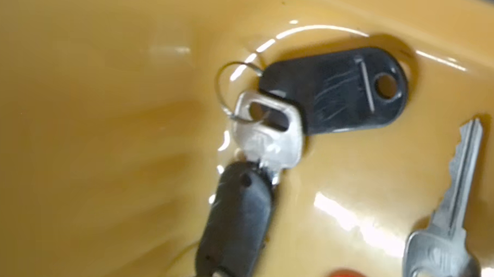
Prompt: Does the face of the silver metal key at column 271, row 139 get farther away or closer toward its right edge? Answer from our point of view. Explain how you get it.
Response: Normal (right, down, forward): (-0.66, 0.35, -0.67)
Result: Closer.

